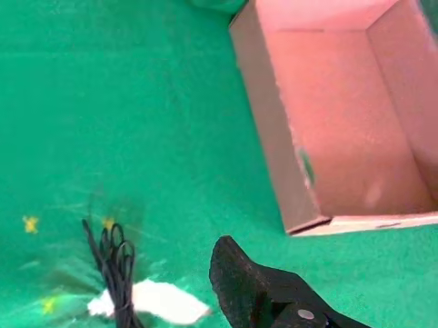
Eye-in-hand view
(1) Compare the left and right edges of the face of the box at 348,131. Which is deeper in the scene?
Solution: right
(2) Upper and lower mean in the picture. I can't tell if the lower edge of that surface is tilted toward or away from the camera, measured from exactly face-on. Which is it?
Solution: toward
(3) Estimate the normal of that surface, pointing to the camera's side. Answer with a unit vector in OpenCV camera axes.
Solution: x=0.48, y=-0.40, z=-0.78
